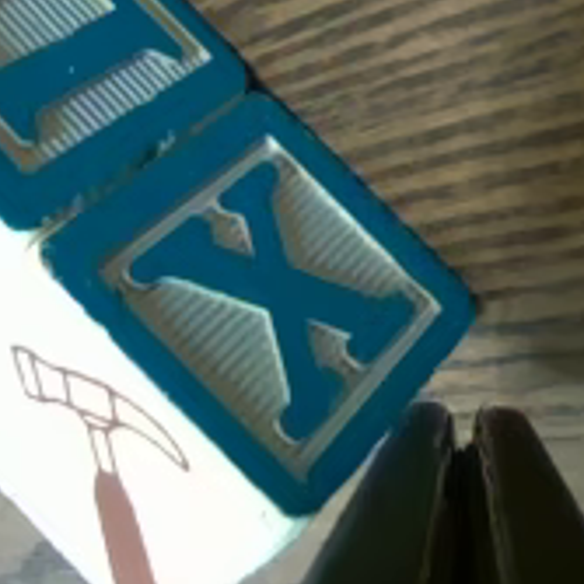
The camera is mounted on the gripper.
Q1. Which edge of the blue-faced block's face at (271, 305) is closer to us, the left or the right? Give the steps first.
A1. Normal (right, down, forward): (0.42, -0.42, -0.80)
Result: left

